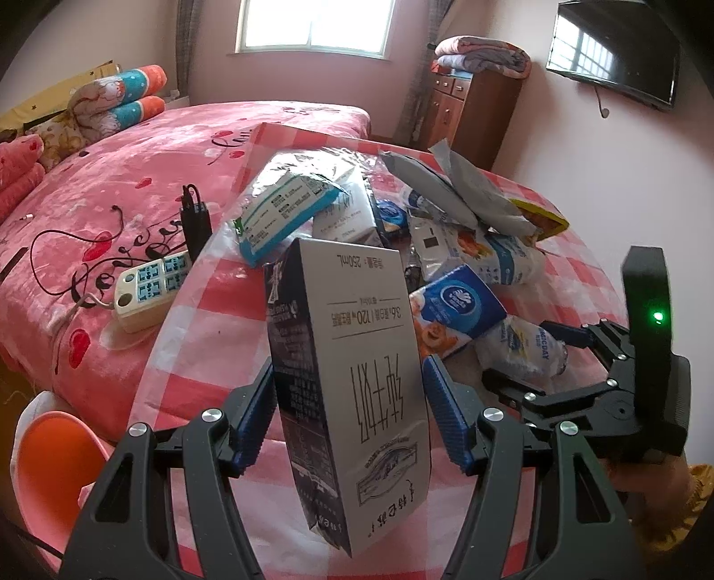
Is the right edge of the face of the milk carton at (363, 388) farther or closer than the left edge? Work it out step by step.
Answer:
Normal (right, down, forward): (0.65, -0.25, -0.72)
Result: Farther.
